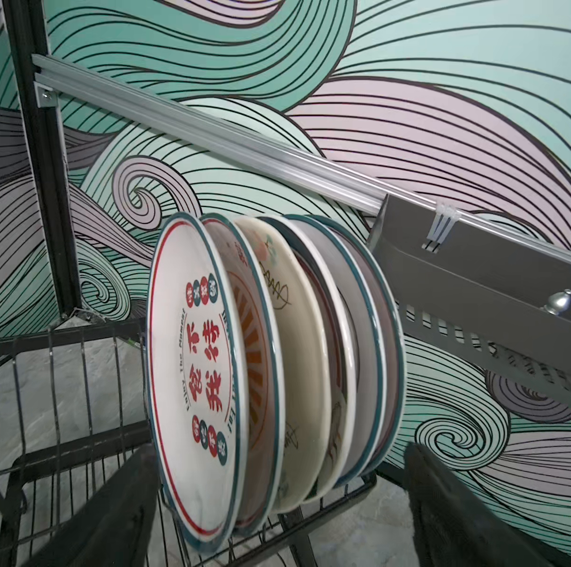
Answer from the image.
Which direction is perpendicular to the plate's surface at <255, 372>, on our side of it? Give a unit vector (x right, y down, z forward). x=-0.76, y=0.00, z=-0.64
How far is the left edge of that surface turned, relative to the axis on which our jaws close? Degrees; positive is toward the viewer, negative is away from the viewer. -52
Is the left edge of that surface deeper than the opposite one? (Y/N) Y
